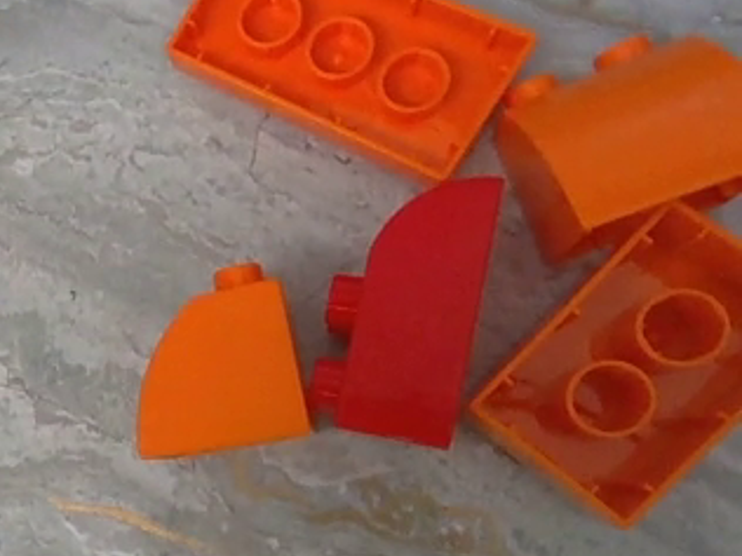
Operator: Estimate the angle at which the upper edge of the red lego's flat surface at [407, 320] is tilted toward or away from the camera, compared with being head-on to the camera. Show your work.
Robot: Normal (right, down, forward): [-0.03, -0.17, -0.98]
Result: 8 deg away from the camera.
